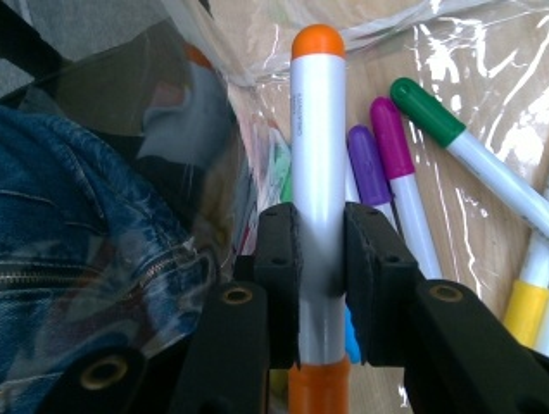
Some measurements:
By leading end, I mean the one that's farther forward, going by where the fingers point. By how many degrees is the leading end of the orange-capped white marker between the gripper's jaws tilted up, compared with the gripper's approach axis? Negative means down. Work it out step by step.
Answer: Ends: upper (316, 24); lower (325, 375)
Axis, lower to upper (right, down, forward): (-0.02, -1.00, 0.03)
Fingers: (0.02, -0.31, 0.95)
Result: 71
